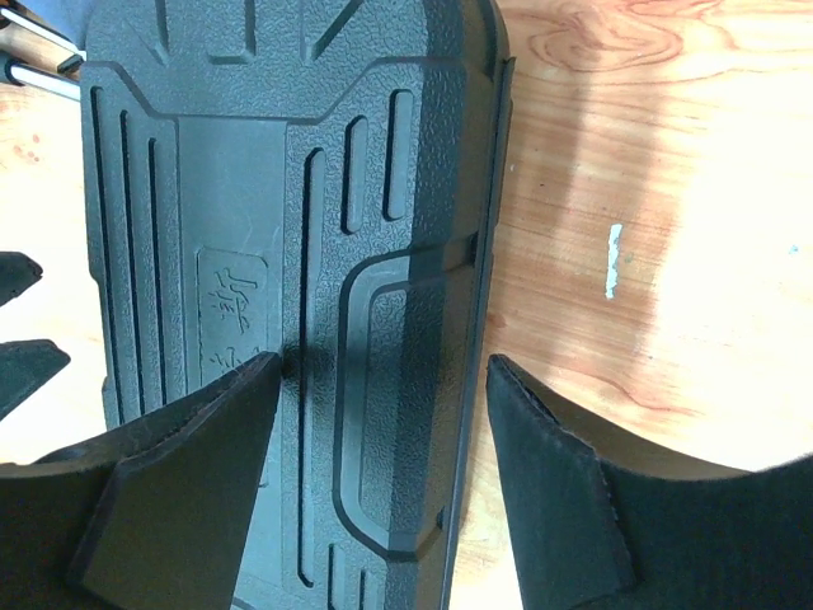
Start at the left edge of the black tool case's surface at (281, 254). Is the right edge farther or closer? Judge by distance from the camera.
closer
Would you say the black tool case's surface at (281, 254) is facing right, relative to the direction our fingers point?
nope
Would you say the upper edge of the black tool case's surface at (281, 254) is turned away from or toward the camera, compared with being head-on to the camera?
toward
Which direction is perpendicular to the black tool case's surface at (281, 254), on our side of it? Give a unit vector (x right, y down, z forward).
[-0.40, 0.22, -0.89]
